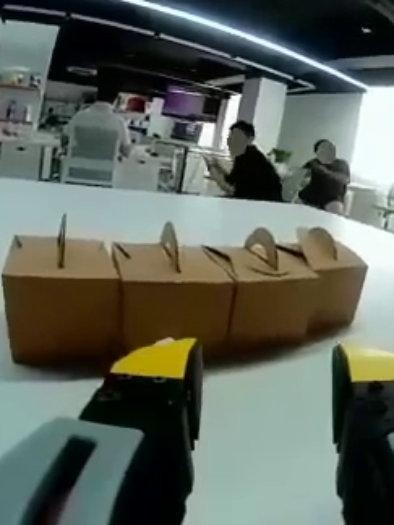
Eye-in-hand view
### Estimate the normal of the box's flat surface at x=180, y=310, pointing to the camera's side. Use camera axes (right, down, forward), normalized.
x=0.32, y=0.37, z=-0.87

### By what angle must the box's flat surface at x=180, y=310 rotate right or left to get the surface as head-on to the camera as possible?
turn it left by 19 deg

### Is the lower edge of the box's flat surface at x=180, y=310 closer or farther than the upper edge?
farther

